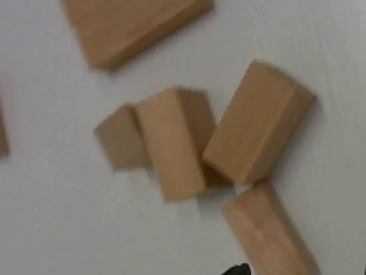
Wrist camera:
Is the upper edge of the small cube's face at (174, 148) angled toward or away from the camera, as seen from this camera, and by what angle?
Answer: 3° toward
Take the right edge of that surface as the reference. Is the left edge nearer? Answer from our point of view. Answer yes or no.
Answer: no
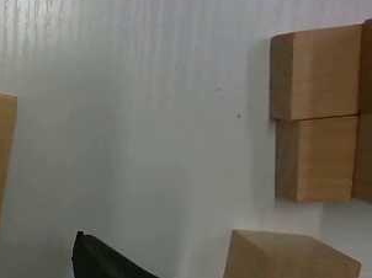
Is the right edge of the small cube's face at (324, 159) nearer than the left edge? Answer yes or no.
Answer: no
